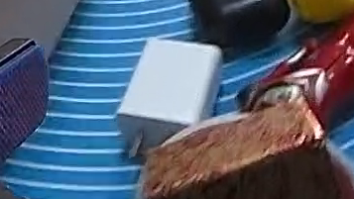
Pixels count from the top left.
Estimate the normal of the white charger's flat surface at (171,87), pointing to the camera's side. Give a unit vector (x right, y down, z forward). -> x=-0.09, y=-0.65, z=-0.75
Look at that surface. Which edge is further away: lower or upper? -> upper
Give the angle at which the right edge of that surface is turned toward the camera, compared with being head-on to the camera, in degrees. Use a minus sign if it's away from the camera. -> 7
